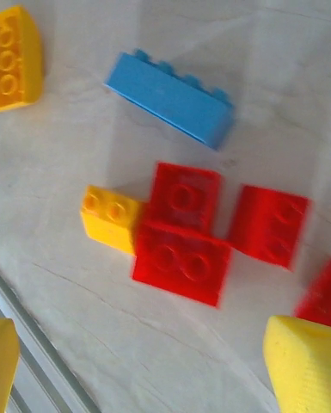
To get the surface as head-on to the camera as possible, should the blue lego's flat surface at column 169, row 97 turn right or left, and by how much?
Turn it right by 18°.
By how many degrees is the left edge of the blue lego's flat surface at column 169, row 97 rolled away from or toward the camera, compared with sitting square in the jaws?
Away from the camera by 22°.
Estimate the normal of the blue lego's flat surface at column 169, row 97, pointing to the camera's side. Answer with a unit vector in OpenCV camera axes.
x=-0.30, y=-0.01, z=-0.95
